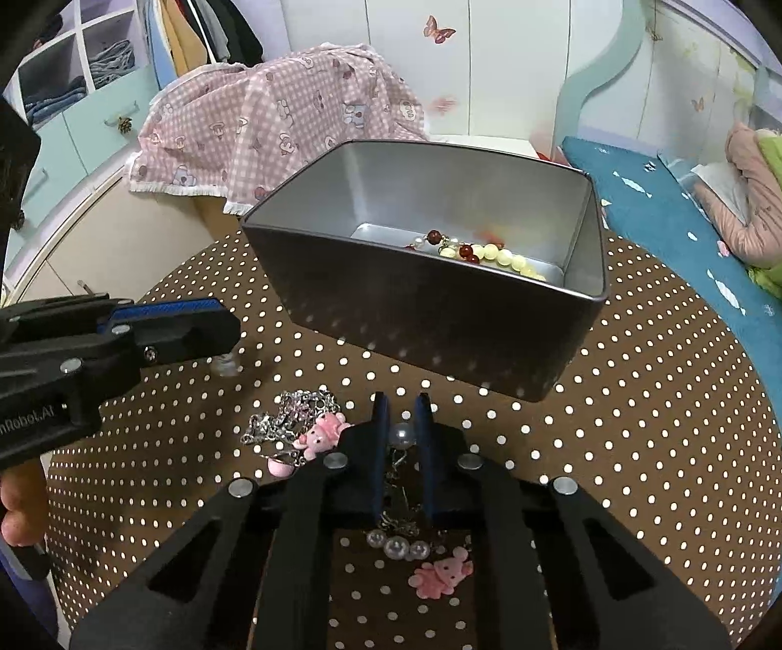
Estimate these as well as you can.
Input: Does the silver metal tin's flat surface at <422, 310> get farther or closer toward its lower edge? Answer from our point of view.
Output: farther
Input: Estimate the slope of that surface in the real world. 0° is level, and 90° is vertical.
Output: 90°
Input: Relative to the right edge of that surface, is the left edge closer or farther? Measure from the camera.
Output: farther
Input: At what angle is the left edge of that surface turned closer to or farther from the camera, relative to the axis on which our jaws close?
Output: 24° farther
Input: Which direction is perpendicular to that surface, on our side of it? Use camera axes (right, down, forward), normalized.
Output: (-0.42, 0.75, -0.51)
